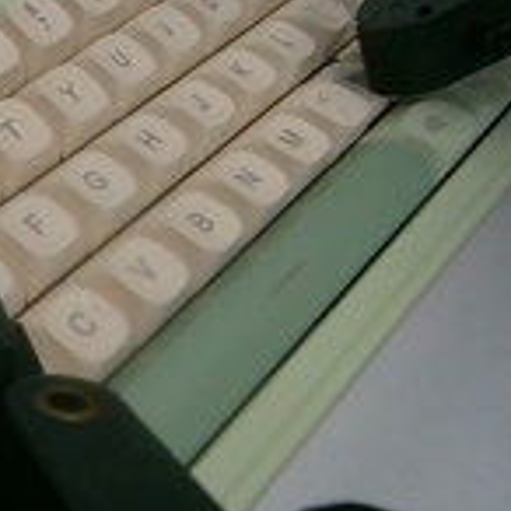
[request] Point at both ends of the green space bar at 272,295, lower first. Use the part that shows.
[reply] 145,429 and 418,143
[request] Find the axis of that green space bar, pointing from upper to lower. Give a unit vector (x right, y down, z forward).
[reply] x=-0.45, y=0.51, z=-0.73
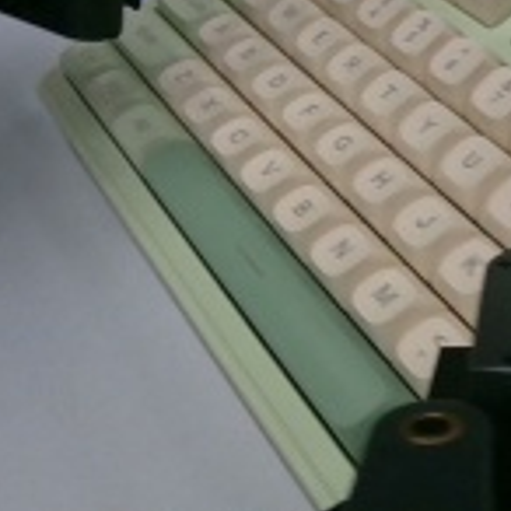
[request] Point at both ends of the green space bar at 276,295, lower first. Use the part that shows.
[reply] 386,434 and 159,146
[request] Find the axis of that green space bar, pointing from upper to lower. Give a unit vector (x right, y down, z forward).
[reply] x=0.42, y=0.57, z=-0.71
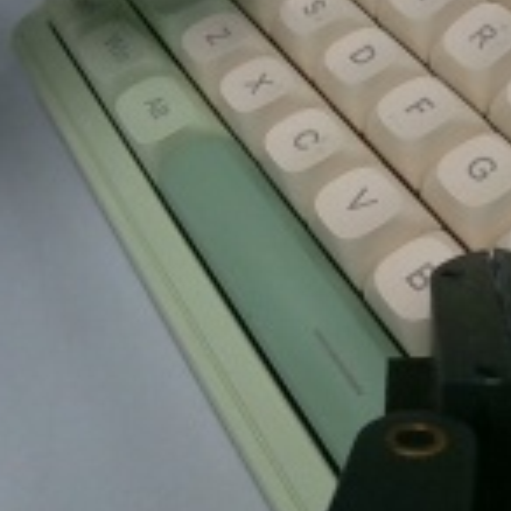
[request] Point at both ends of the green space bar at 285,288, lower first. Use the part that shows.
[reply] 386,430 and 180,140
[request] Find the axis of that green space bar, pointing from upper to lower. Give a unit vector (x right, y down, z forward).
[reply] x=0.43, y=0.63, z=-0.64
